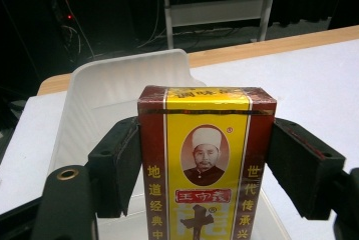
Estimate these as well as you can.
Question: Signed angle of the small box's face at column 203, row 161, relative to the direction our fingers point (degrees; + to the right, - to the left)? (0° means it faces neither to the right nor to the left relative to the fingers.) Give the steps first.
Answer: Normal (right, down, forward): x=-0.01, y=0.29, z=-0.96
Fingers: x=0.02, y=-0.30, z=0.95
Result: 0

